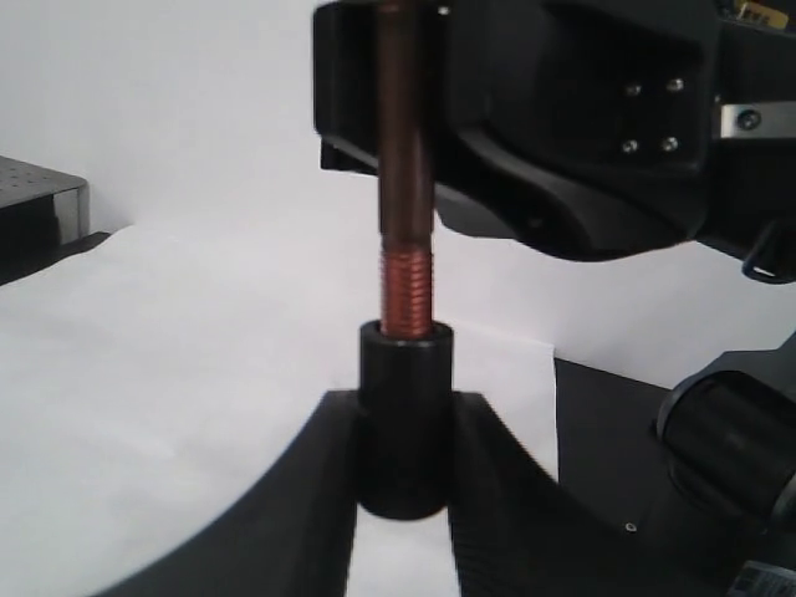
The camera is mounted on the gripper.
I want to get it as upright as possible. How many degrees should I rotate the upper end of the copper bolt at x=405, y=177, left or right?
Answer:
turn it 14° right
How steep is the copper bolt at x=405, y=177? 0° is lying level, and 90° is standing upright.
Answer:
68°
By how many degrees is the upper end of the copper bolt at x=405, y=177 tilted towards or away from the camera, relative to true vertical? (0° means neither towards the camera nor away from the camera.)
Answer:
17° away
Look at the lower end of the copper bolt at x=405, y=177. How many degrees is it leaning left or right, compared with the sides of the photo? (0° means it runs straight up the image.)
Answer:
2° right
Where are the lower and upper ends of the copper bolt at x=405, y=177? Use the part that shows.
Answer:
x=410, y=339 and x=400, y=0
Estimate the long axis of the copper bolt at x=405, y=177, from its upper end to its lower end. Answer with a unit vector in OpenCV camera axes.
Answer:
(0.03, 0.98, 0.21)
